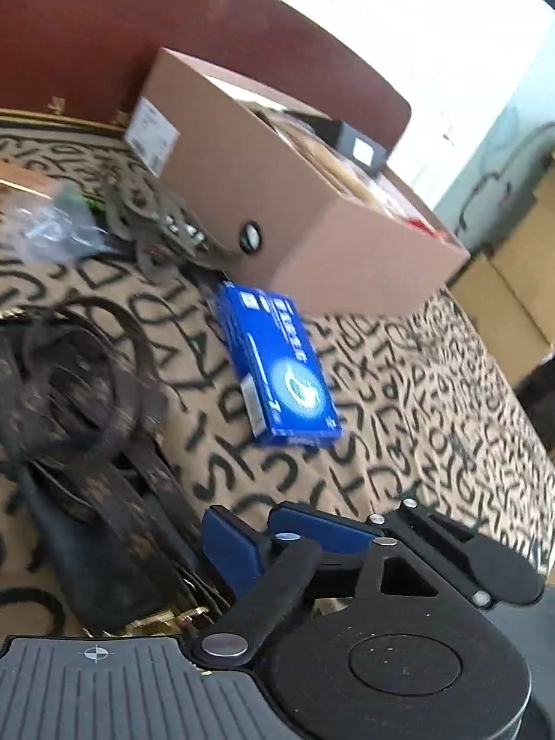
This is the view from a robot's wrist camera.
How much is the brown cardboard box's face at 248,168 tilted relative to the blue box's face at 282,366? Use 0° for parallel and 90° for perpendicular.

85°

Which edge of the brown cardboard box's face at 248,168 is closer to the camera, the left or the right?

the right edge

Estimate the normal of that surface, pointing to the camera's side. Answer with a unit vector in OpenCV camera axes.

(-0.67, 0.09, -0.74)

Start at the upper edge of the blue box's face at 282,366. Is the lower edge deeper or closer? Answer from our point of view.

closer

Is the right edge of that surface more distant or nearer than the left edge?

more distant

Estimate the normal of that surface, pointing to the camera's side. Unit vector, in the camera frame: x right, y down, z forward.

(0.52, -0.55, -0.65)

